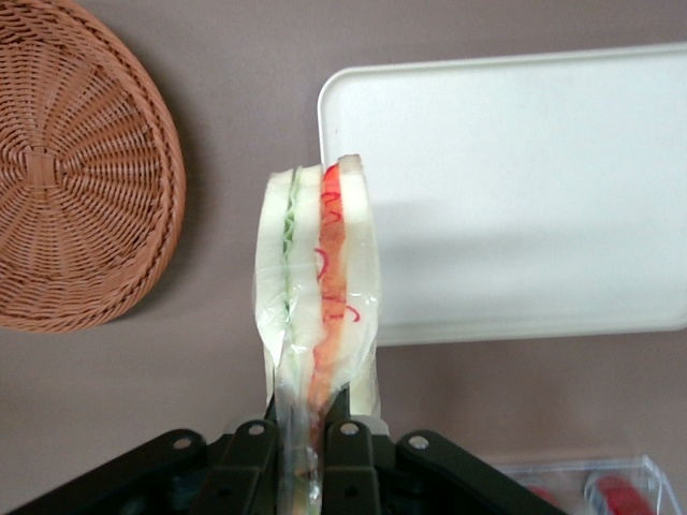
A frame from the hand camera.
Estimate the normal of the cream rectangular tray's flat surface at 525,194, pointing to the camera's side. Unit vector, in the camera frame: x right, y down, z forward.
(-0.01, 0.23, -0.97)
